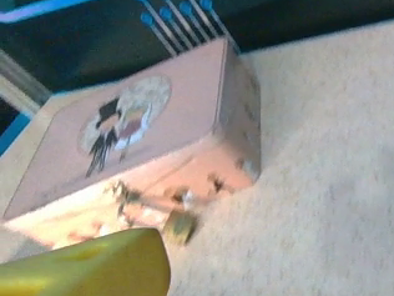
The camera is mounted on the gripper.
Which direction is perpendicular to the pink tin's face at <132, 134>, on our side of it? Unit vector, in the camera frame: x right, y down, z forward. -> x=-0.57, y=-0.60, z=-0.56
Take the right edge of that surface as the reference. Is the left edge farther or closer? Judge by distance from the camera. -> farther
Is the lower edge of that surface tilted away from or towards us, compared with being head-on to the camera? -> towards
